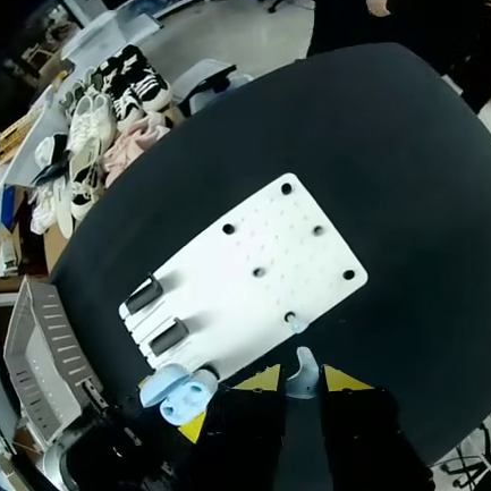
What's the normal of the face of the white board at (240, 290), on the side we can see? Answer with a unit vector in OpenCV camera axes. [-0.21, -0.13, -0.97]
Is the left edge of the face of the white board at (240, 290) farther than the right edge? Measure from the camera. Yes.
